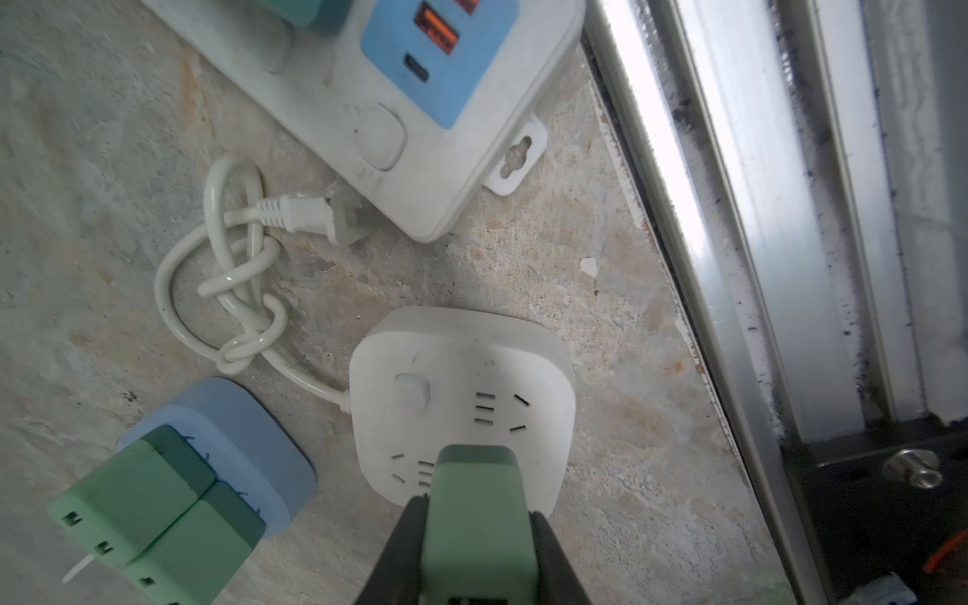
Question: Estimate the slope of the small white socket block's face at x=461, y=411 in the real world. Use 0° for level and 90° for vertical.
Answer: 0 degrees

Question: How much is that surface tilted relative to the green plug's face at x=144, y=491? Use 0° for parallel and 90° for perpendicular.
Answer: 90 degrees

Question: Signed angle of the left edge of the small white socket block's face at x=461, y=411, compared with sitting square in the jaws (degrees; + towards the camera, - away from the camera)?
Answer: -12

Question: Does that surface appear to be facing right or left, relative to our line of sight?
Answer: Left

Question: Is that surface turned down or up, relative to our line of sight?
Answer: Down

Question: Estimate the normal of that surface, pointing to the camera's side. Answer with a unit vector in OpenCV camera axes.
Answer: (-0.15, 0.37, -0.92)

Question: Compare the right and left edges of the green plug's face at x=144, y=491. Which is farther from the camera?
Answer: Right

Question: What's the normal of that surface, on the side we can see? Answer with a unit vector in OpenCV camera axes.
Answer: (0.84, -0.43, -0.32)

